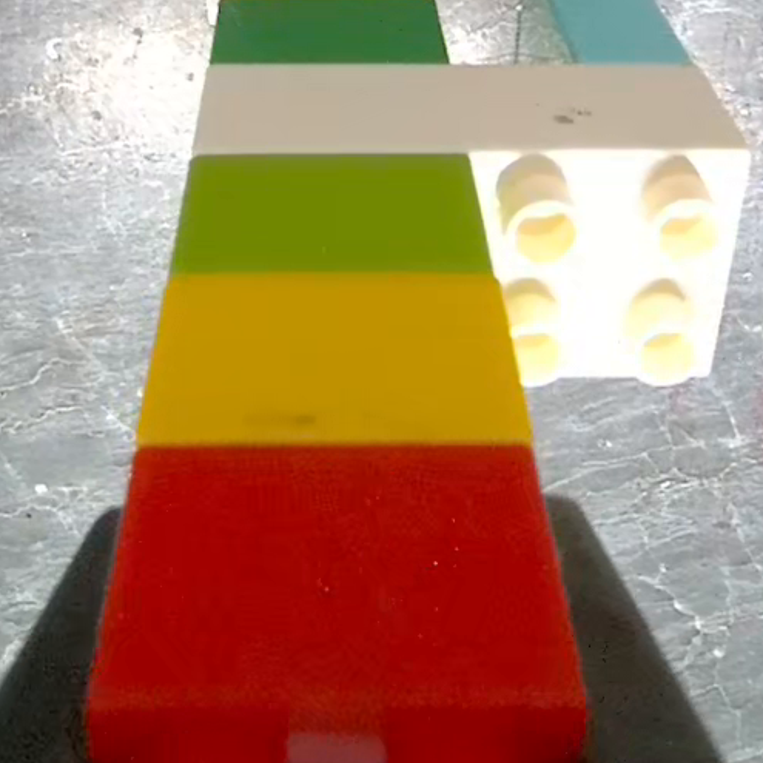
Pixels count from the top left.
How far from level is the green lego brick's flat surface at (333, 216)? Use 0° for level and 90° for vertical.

89°.

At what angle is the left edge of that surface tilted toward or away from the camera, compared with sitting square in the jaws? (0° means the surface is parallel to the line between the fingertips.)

1° toward.

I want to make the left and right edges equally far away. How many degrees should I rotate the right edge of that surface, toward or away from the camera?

Turn it 1° toward the camera.

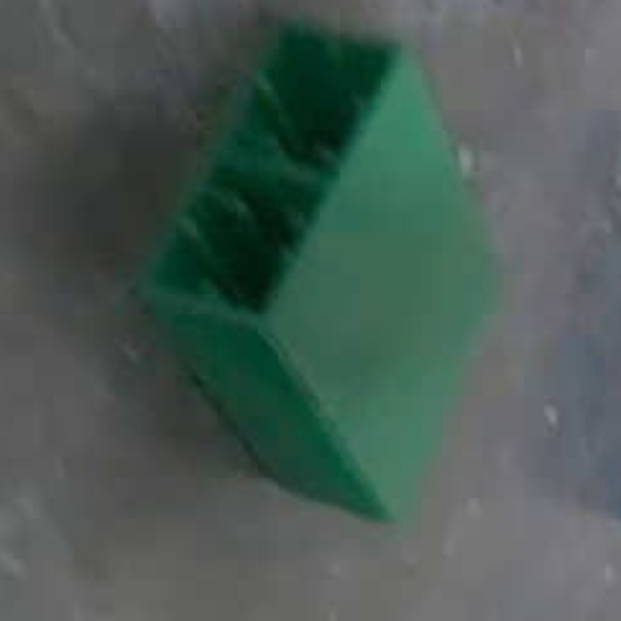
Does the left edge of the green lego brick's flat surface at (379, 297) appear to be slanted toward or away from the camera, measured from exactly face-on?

Toward.

